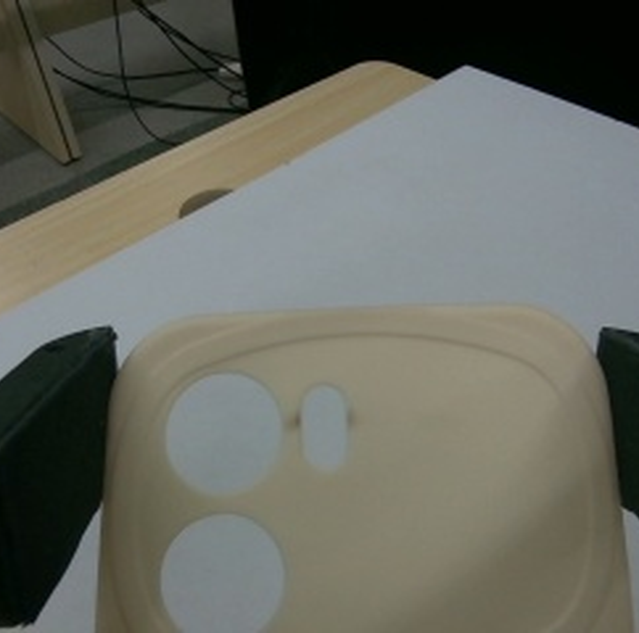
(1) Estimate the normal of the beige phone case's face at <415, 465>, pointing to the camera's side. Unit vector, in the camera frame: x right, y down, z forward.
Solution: [-0.03, -0.15, -0.99]
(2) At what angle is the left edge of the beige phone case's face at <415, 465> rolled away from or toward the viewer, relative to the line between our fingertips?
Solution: 3 degrees away from the viewer.
